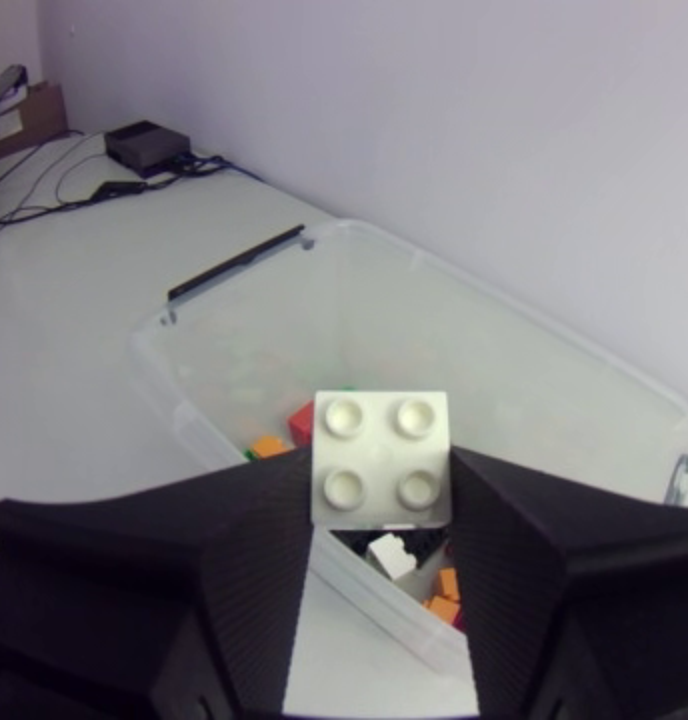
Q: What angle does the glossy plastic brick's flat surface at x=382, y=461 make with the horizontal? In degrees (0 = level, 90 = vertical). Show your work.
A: Normal (right, down, forward): x=-0.07, y=-0.24, z=-0.97
Up: x=0.03, y=-0.69, z=-0.72
Result: 30 degrees
